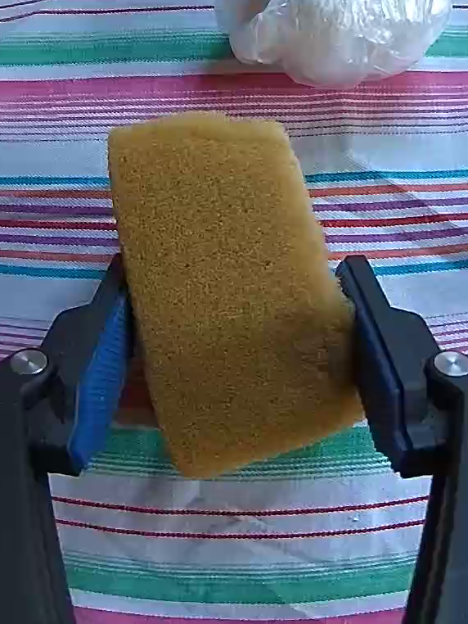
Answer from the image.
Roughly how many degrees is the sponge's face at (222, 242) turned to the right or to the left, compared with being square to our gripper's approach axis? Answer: to the left by 1 degree
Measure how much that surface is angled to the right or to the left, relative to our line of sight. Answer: to the left by 2 degrees
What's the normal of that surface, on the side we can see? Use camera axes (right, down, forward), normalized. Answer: [-0.02, 0.04, -1.00]
